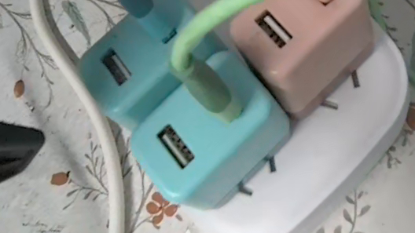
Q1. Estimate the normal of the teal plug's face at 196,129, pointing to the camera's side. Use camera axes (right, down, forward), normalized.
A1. (-0.29, -0.17, -0.94)

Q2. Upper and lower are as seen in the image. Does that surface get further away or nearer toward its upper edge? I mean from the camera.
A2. further away

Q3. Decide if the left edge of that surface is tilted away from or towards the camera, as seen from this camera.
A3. away

